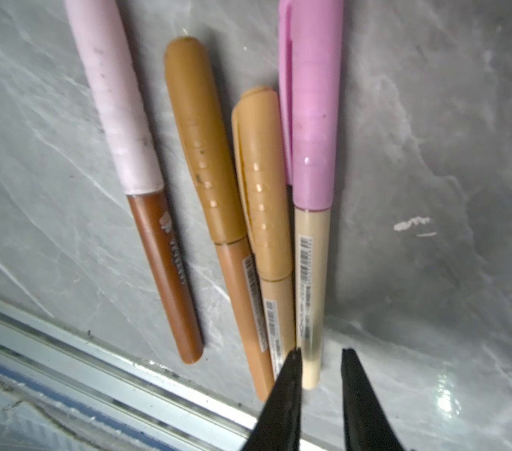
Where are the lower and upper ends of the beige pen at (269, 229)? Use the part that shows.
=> (287, 374) and (253, 87)
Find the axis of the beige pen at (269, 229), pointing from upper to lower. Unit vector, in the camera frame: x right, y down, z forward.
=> [0.13, 0.91, 0.38]
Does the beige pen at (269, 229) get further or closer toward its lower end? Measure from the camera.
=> further
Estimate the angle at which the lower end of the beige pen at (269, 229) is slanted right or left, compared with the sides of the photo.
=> 7° right
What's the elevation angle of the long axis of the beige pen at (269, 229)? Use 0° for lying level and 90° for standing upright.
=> 1°
